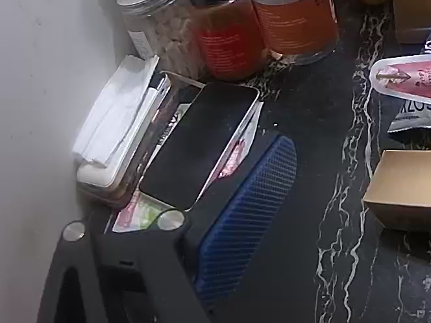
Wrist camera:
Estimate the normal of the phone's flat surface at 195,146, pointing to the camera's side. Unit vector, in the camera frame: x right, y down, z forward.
x=-0.40, y=-0.59, z=-0.70
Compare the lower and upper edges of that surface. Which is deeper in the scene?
The upper edge.
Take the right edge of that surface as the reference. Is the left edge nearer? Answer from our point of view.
No.
